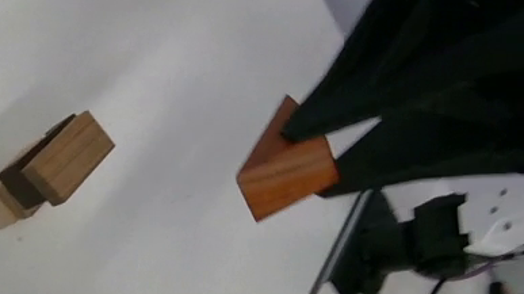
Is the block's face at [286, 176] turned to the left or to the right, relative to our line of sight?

To the right

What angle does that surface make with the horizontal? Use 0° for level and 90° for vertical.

52°

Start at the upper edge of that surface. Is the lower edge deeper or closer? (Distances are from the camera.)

Deeper

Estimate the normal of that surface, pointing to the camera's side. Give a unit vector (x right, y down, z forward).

x=0.35, y=0.43, z=-0.83

